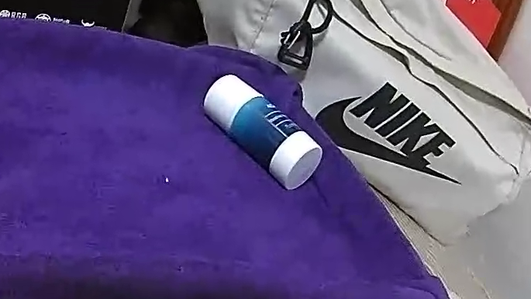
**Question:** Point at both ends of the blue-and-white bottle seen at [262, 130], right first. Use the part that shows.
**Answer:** [310, 177] and [210, 86]

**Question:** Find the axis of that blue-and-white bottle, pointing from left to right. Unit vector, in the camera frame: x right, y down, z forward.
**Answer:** [0.68, 0.62, -0.39]

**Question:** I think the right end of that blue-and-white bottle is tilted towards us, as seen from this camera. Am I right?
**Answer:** Yes.

